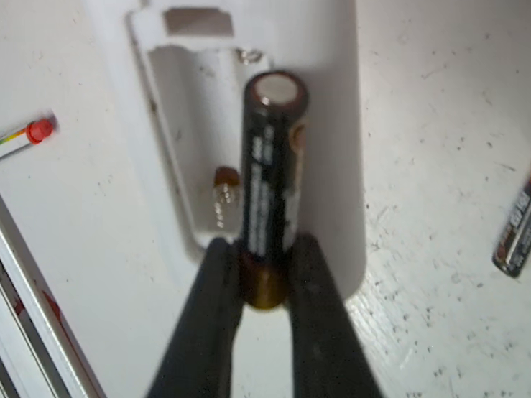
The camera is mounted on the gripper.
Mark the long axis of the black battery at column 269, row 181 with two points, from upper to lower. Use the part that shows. column 273, row 70 and column 265, row 310
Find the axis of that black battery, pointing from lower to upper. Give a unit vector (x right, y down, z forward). x=0.03, y=-0.74, z=-0.67
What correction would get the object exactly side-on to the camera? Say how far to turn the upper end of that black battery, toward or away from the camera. turn it 43 degrees away from the camera
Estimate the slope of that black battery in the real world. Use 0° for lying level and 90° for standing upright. 19 degrees
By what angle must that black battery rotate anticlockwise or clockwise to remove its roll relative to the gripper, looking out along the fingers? turn it 1 degree anticlockwise
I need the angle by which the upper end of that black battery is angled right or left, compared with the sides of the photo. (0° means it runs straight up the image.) 2 degrees right
